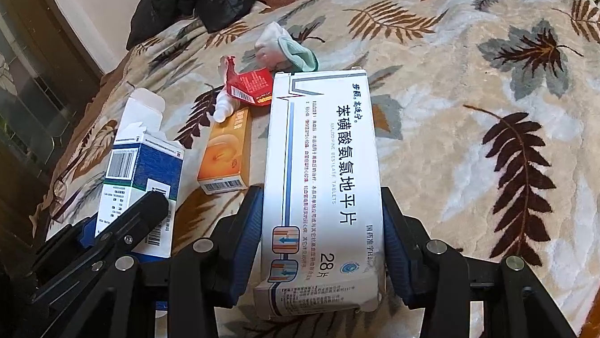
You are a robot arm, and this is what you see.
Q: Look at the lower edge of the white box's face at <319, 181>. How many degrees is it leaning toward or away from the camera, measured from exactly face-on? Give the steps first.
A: Normal (right, down, forward): x=-0.23, y=-0.39, z=-0.89
Result: Toward by 20°.
